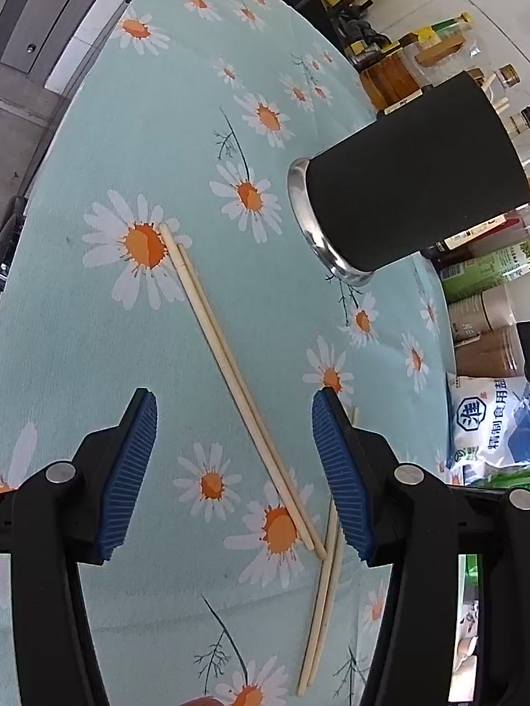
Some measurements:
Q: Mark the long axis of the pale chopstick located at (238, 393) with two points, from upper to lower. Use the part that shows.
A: (162, 223) and (318, 560)
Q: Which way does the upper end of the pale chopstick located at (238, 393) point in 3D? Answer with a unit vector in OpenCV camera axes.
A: [-0.40, -0.91, -0.13]
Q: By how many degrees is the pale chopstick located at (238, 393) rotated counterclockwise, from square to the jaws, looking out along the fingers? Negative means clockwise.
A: 25
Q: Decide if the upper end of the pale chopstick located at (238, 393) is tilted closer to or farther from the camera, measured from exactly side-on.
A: Closer.
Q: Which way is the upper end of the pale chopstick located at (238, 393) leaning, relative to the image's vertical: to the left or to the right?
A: Left.
